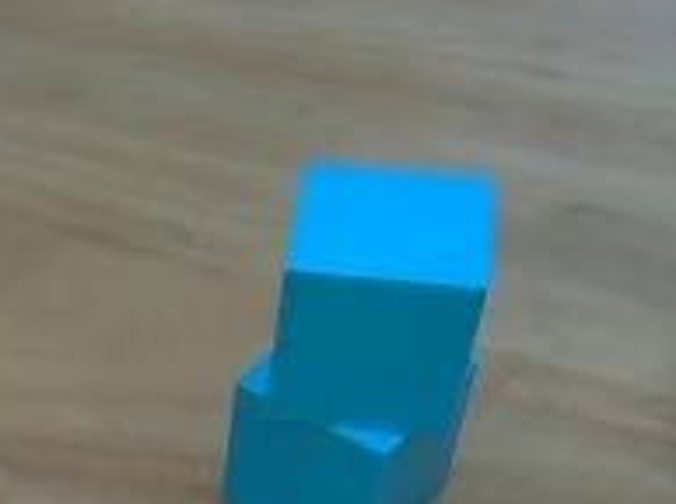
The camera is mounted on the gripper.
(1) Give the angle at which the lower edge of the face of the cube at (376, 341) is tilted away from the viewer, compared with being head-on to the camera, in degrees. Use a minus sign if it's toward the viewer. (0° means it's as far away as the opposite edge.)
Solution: 38
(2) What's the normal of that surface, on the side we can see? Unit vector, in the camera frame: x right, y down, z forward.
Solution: x=-0.09, y=0.56, z=-0.82
